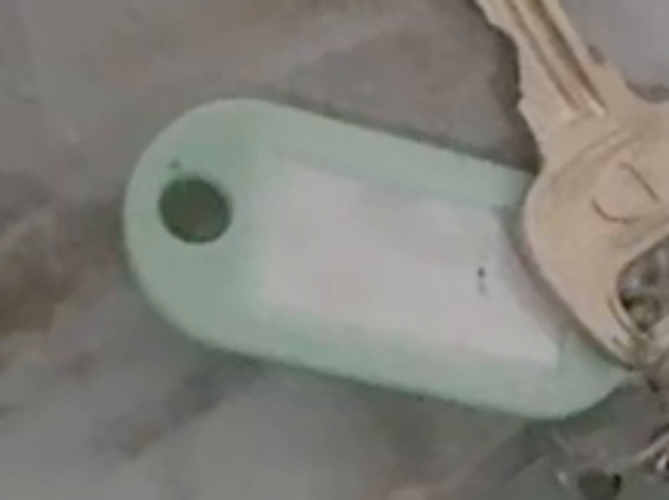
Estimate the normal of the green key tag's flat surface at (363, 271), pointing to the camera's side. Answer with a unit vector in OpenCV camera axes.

(0.24, -0.19, -0.95)

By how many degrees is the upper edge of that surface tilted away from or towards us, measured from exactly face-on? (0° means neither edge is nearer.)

11 degrees away

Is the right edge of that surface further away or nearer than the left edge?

Further away

